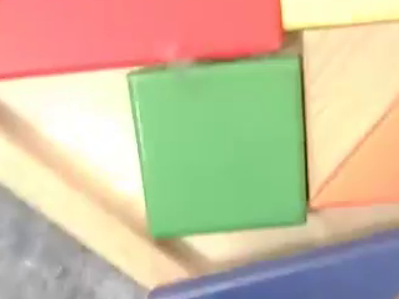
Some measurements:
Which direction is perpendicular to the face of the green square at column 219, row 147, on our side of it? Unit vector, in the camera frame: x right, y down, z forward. x=-0.06, y=0.13, z=-0.99
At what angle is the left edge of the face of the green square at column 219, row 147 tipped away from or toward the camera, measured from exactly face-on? Away from the camera by 1°.
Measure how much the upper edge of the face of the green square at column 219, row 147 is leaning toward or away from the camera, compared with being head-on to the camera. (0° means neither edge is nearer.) Toward the camera by 7°.
